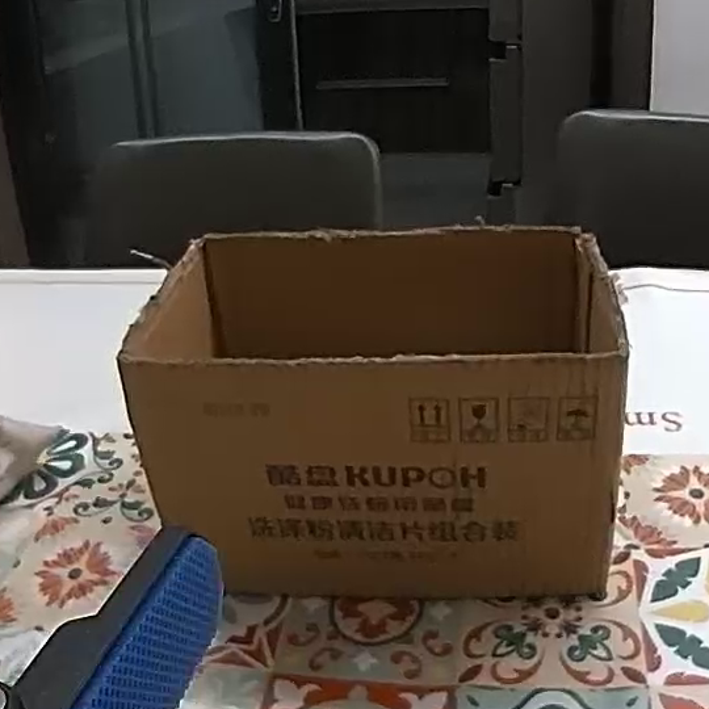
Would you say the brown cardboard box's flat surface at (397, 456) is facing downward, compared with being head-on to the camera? yes
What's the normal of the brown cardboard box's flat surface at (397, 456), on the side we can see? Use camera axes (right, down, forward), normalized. (-0.14, 0.52, -0.84)
